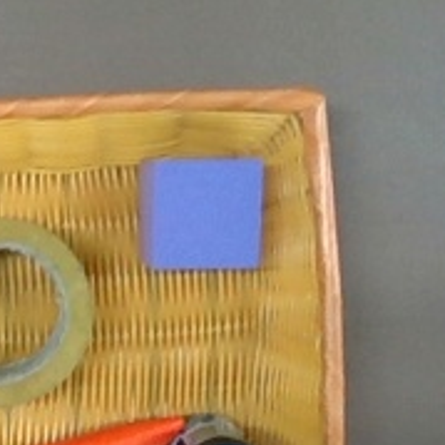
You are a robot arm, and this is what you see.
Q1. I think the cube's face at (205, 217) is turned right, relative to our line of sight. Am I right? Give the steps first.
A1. Normal (right, down, forward): x=0.18, y=0.01, z=-0.98
Result: Yes.

